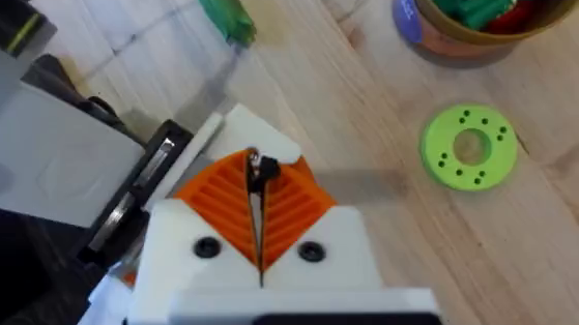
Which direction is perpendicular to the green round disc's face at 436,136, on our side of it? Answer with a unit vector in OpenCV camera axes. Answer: (0.00, -0.01, -1.00)
